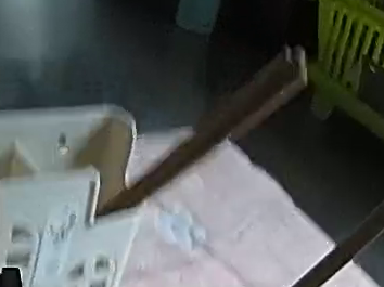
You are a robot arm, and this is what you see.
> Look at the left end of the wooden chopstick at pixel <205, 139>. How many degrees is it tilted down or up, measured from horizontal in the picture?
down by 38°
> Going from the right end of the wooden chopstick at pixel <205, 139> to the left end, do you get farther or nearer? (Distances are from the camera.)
farther
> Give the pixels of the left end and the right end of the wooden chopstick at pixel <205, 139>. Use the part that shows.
<100, 218> and <307, 57>
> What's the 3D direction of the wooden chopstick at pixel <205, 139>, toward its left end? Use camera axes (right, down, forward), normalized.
(-0.75, 0.57, 0.34)
